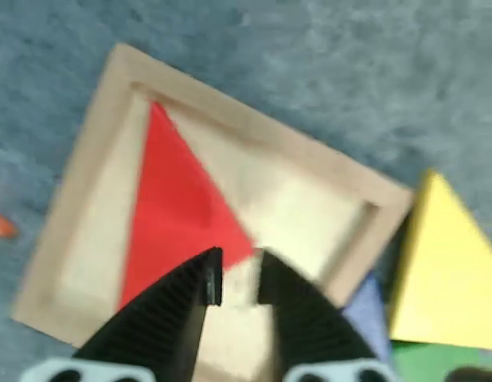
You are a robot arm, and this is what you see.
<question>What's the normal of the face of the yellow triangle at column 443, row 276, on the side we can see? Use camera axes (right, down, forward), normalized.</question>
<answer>x=-0.07, y=0.27, z=-0.96</answer>
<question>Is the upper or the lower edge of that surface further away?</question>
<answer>the lower edge</answer>
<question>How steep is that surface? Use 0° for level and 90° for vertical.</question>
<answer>4 degrees</answer>
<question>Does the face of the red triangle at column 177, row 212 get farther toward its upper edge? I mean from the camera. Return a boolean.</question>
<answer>false</answer>
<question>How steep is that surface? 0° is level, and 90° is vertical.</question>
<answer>2 degrees</answer>
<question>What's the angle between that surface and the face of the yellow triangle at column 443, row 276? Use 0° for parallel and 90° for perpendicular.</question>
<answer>2 degrees</answer>
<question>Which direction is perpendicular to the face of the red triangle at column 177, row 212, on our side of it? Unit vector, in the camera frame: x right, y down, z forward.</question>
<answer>x=-0.04, y=0.26, z=-0.97</answer>
